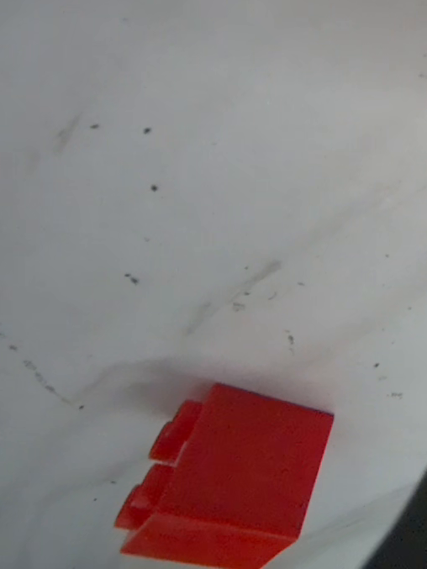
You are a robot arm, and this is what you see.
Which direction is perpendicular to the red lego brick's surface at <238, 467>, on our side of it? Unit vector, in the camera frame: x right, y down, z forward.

[0.21, -0.37, -0.91]

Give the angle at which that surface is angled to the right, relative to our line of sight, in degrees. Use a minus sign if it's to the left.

14

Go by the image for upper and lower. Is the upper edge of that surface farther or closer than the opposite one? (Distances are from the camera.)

farther

